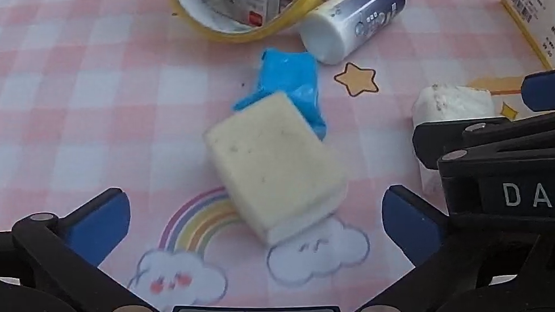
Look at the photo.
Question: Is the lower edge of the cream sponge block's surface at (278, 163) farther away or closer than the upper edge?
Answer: Closer.

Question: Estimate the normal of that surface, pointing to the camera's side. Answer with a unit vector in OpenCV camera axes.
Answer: (0.05, -0.41, -0.91)

